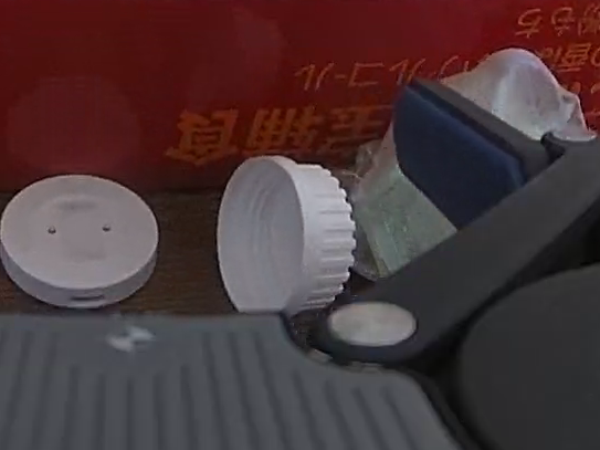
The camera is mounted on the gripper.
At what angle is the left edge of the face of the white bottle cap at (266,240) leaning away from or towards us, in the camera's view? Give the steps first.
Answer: Normal (right, down, forward): x=-0.83, y=0.01, z=-0.56
Result: away from us by 58°
